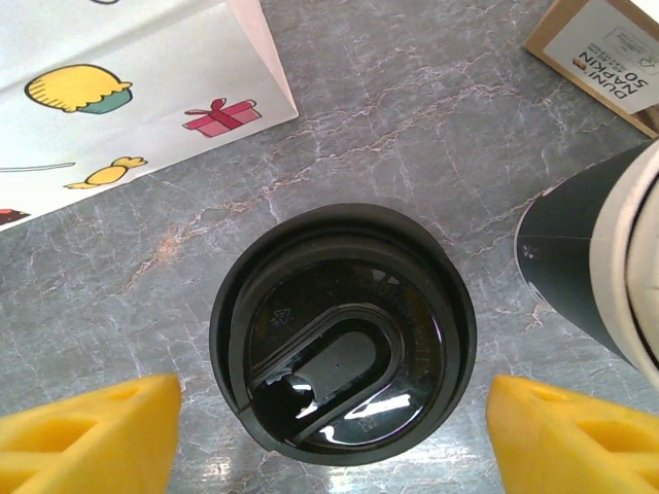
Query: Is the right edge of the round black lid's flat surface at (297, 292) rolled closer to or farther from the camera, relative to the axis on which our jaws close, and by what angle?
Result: 1° closer.
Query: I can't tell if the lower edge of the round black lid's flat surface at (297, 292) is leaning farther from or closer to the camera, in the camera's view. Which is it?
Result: Farther.
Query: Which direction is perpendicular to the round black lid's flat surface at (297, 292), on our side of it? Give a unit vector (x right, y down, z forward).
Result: x=-0.03, y=0.18, z=-0.98
